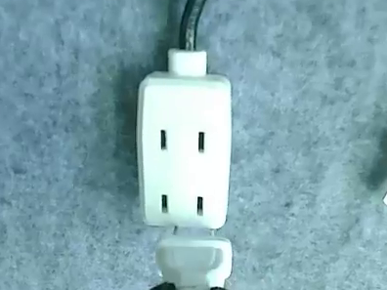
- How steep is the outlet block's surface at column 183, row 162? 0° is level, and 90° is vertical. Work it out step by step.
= Normal (right, down, forward): [-0.04, 0.26, -0.96]
Up: [-0.08, 0.31, -0.95]
Result: 4°.
